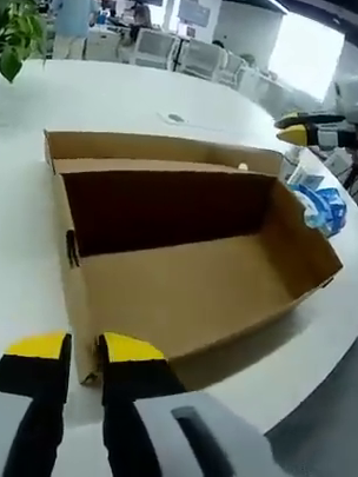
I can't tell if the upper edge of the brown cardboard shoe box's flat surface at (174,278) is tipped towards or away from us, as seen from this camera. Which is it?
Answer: away
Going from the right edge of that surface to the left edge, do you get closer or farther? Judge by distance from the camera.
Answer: closer
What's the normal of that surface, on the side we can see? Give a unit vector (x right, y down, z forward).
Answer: x=0.38, y=-0.59, z=-0.71
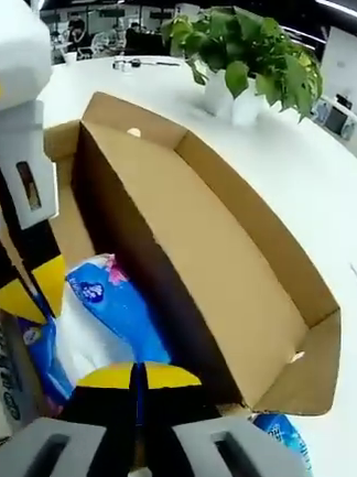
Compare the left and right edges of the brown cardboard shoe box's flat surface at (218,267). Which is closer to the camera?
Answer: left
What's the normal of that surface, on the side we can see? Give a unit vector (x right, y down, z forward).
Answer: x=0.58, y=-0.67, z=-0.46
